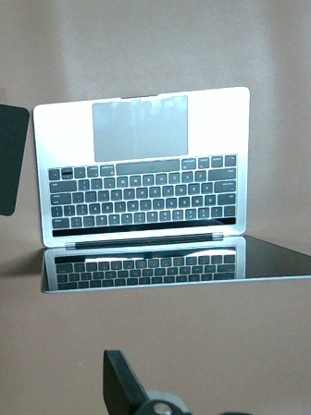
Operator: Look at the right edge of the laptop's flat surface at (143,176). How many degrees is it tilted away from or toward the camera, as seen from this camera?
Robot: Away by 15°
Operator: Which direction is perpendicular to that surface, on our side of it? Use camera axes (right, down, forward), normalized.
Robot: x=0.29, y=0.12, z=-0.95
